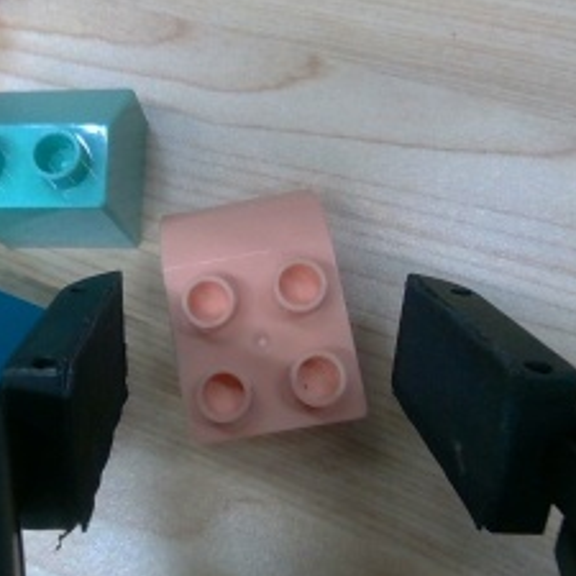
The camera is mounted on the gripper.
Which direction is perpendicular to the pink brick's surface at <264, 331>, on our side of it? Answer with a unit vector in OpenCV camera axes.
x=0.09, y=-0.05, z=-0.99
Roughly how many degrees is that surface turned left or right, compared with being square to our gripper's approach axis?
Left by 4 degrees.
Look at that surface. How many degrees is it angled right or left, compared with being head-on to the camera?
Right by 3 degrees.
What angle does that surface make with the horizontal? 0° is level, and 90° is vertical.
8 degrees.
